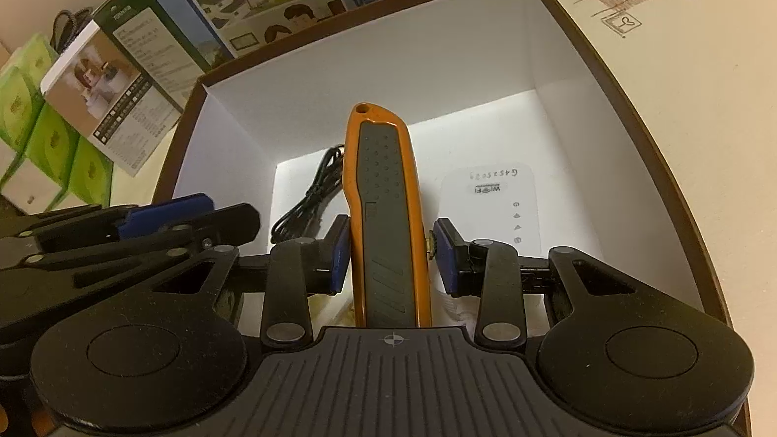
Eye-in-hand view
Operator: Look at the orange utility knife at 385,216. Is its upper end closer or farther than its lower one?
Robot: Farther.
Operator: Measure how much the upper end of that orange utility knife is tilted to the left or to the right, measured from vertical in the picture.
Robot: 5 degrees to the left.
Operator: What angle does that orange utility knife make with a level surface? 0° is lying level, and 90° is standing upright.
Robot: 1 degree.
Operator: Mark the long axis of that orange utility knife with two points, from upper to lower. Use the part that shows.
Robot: 374,102 and 396,330
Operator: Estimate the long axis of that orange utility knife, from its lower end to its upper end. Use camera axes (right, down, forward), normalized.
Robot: (-0.09, -0.89, 0.45)
